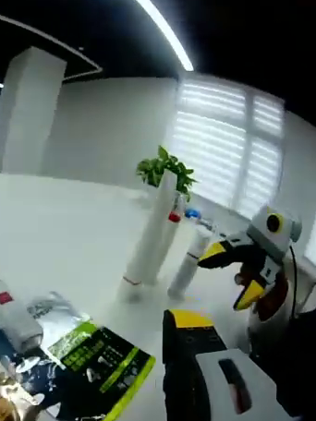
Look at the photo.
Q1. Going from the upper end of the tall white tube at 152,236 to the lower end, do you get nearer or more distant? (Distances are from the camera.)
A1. more distant

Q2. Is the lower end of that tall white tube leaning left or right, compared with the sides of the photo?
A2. left

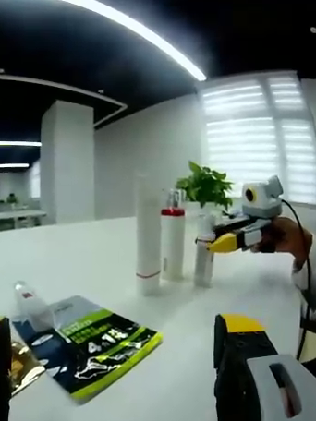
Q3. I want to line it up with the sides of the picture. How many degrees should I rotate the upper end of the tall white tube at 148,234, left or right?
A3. turn it 2 degrees right

